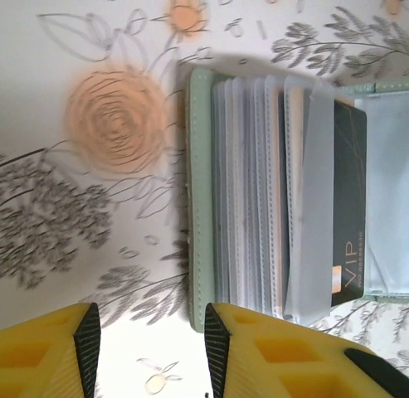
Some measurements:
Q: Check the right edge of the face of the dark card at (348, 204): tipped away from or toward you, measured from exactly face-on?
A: away from me
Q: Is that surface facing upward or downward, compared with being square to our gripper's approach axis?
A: upward
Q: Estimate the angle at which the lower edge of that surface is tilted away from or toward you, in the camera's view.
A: 2° away from me
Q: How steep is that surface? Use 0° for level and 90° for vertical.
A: 13°
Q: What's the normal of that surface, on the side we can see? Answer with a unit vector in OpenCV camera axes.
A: [0.71, 0.00, -0.71]
